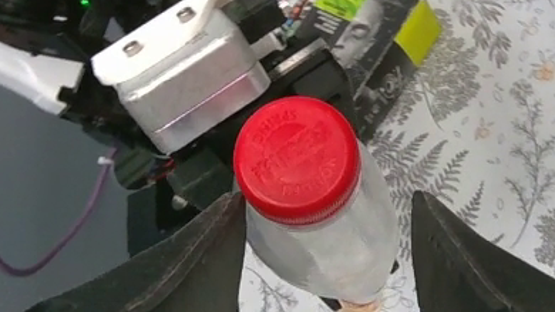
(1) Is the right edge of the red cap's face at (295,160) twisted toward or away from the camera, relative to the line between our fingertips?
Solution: toward the camera
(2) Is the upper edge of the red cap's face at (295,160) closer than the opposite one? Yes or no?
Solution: no
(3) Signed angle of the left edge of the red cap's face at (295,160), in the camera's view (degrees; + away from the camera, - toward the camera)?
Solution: 14
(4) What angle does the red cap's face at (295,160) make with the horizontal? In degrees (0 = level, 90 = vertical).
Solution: 18 degrees
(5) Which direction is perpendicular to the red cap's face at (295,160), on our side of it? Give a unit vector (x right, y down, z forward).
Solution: (-0.25, -0.41, -0.88)
